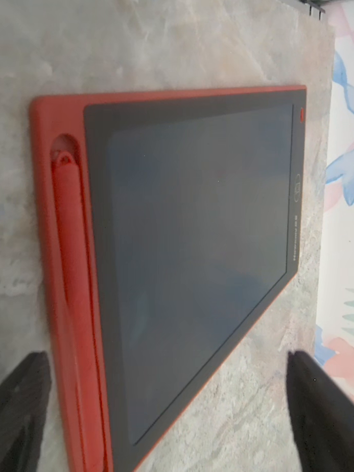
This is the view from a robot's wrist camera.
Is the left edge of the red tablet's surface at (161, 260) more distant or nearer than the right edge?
nearer
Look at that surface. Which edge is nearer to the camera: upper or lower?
upper
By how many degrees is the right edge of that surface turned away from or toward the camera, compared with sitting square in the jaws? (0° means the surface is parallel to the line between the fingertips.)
52 degrees away
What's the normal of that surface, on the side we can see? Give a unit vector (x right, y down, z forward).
x=0.79, y=0.21, z=-0.57
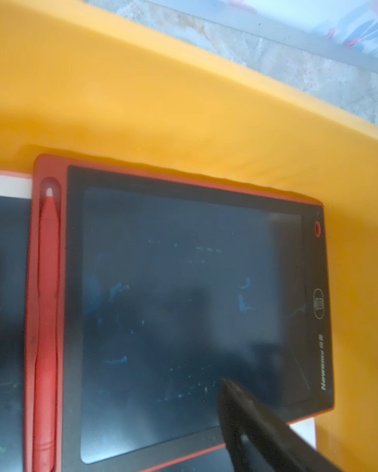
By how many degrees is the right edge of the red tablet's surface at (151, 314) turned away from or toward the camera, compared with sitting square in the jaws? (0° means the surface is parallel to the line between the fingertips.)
22 degrees away
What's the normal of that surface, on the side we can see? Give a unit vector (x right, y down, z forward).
x=0.67, y=-0.10, z=-0.73
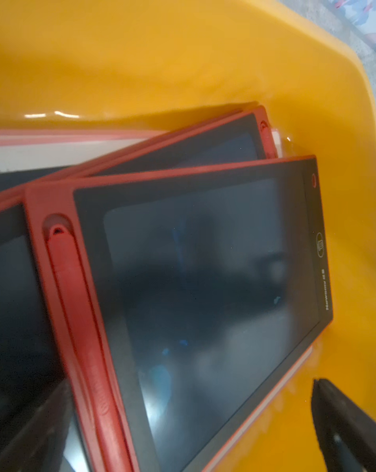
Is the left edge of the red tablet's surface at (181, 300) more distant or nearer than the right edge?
nearer
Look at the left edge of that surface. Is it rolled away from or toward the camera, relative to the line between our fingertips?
toward
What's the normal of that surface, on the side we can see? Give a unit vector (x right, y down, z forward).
x=0.63, y=-0.02, z=-0.78
